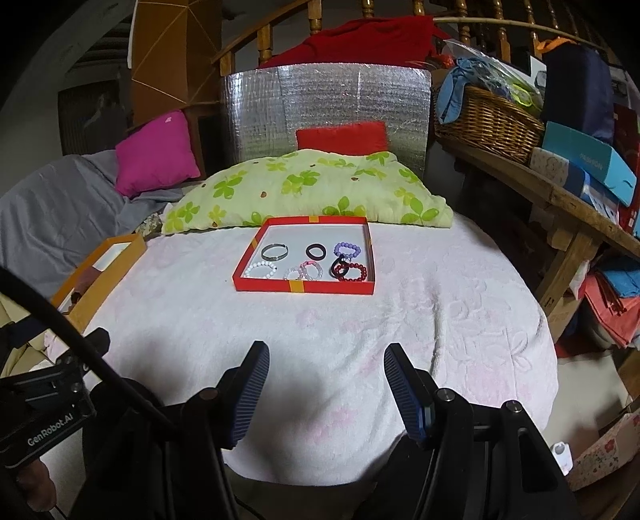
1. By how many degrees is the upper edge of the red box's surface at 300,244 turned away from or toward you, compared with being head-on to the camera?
59° away
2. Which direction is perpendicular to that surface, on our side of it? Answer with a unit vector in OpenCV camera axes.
(-0.04, -0.82, -0.57)
